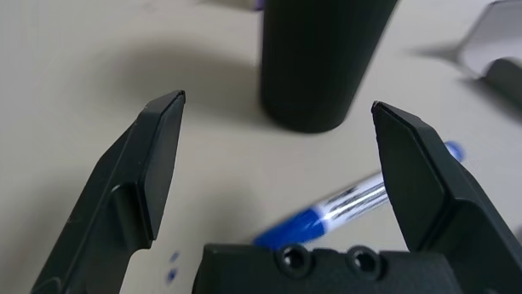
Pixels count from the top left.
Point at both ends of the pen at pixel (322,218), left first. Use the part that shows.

(256,248) and (388,186)

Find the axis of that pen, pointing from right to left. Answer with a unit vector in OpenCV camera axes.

x=-0.89, y=0.31, z=-0.33

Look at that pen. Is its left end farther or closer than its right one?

closer

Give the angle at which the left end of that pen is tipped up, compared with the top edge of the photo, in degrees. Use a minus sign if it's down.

-25

